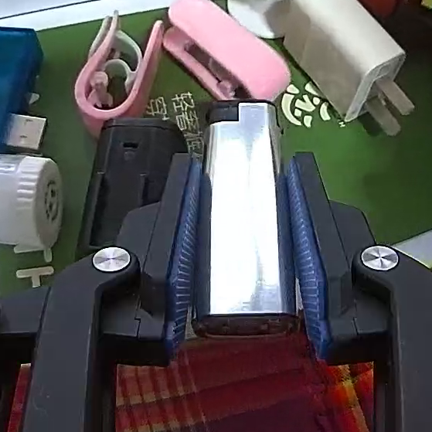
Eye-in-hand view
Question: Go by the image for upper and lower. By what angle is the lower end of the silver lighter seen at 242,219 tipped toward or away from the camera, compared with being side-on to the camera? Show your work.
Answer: Ends: lower 248,335; upper 237,101
Axis, upper to lower (right, down, forward): [0.00, 0.81, -0.58]
Result: 38 degrees toward

